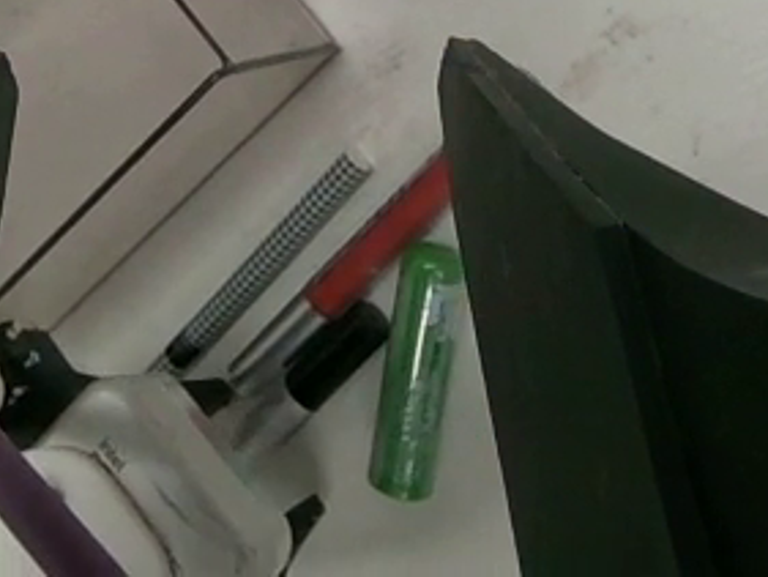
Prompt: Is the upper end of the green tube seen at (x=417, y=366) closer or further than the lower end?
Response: closer

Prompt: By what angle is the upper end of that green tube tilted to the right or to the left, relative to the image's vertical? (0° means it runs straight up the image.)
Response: 8 deg right

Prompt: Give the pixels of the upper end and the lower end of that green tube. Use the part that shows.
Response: (x=436, y=243) and (x=397, y=499)

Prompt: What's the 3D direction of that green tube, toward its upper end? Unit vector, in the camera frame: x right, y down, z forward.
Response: x=0.15, y=-0.93, z=-0.34

